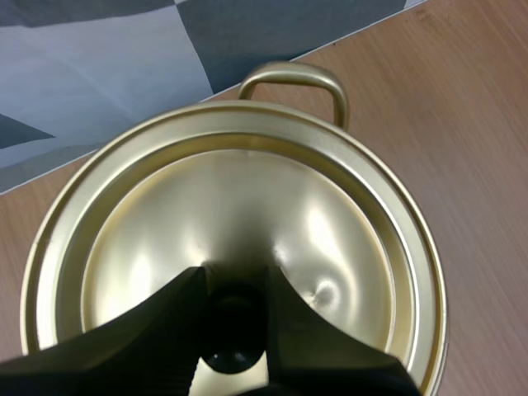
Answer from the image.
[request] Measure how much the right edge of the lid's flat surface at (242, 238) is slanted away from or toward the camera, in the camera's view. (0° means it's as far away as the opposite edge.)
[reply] Toward the camera by 4 degrees.
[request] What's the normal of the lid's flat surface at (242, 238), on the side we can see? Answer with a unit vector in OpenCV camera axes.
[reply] [-0.01, -0.04, -1.00]
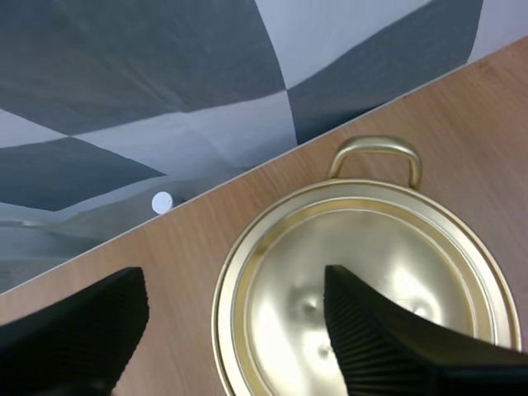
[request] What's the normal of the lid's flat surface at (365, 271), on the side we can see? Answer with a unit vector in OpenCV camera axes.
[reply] [-0.23, -0.24, -0.94]
